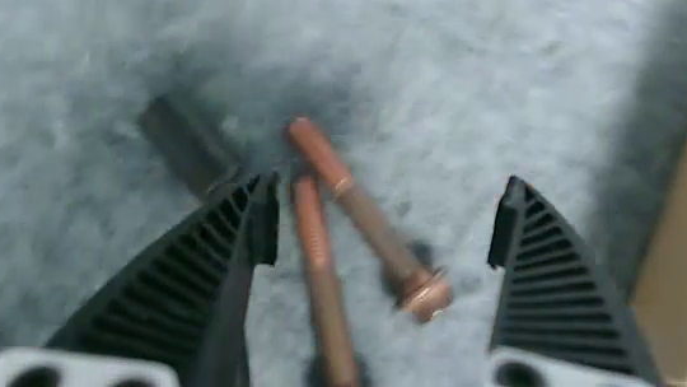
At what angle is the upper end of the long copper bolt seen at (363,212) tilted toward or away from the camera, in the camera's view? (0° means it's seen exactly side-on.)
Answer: 7° away from the camera
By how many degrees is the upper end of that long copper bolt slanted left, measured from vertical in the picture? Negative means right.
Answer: 36
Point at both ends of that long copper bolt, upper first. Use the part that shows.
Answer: (295,119) and (437,314)
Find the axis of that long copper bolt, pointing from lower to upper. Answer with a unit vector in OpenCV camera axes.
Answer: (-0.59, -0.80, 0.16)
